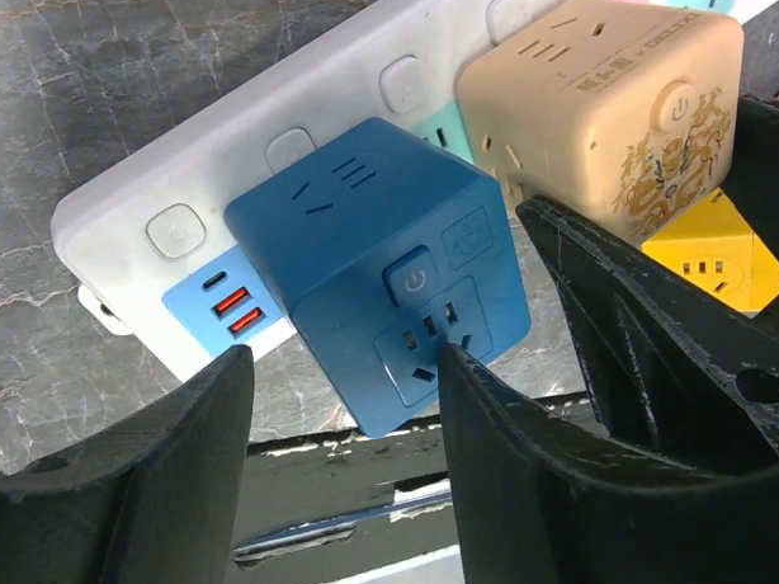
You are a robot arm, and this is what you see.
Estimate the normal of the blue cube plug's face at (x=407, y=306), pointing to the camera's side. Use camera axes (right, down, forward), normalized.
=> x=0.45, y=0.43, z=-0.78
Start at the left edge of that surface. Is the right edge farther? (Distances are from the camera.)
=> Yes.
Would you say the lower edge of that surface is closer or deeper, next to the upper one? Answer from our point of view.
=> Deeper.
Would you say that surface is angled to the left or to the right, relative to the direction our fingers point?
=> To the right.
